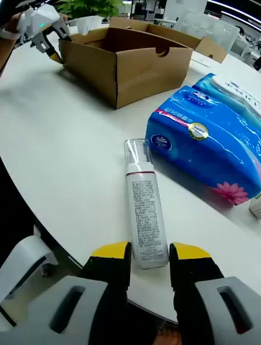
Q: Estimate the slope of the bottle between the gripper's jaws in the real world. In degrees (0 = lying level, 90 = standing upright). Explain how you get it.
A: Ends: upper (135, 138); lower (154, 267)
Axis, lower to upper (right, down, forward): (-0.10, -0.90, 0.43)
Up: (0.03, -0.46, -0.89)
Result: 1°.
